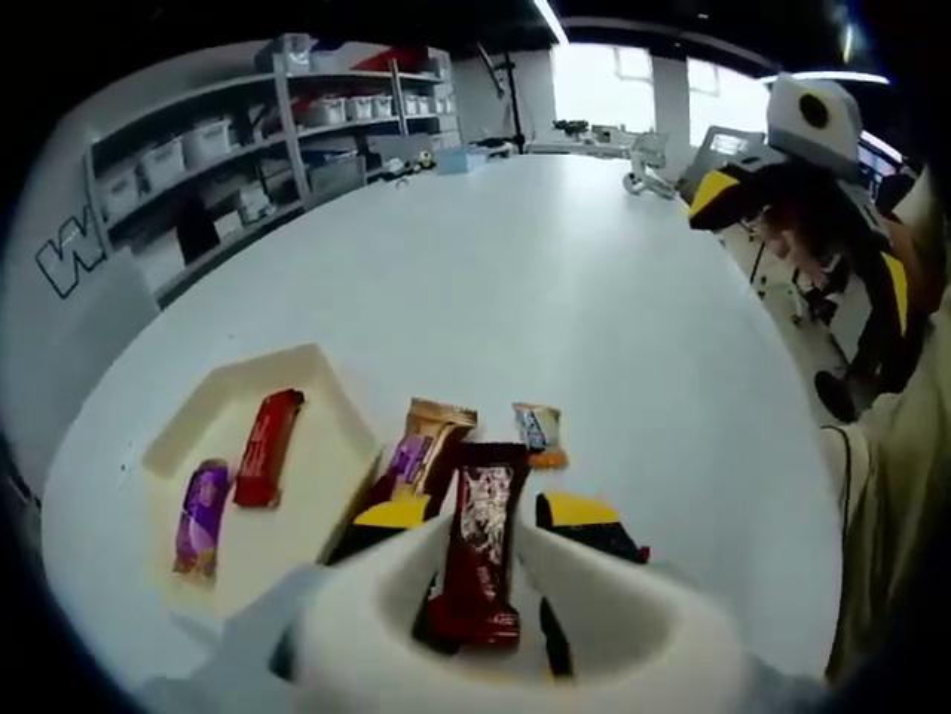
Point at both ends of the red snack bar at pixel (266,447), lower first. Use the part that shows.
(252,511) and (285,384)
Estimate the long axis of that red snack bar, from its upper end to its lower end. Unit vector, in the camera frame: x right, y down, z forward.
(0.11, 0.69, -0.72)
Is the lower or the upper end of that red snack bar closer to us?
Lower.
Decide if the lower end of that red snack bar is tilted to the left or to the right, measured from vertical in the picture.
Left.
